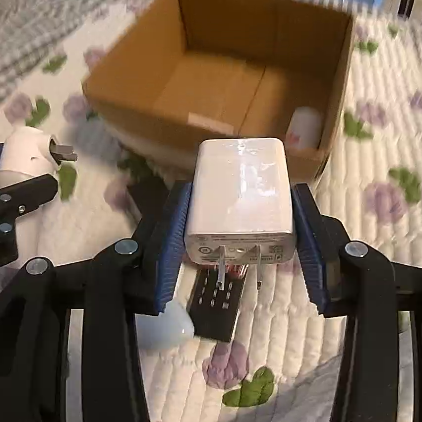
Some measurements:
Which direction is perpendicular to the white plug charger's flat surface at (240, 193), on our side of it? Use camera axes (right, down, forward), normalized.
(-0.11, -0.61, -0.79)

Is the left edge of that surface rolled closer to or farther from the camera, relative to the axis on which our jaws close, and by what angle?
Farther from the camera by 3°.

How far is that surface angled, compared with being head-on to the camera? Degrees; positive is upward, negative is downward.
41

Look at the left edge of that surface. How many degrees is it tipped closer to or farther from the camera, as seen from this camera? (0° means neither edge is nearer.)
Farther from the camera by 4°.

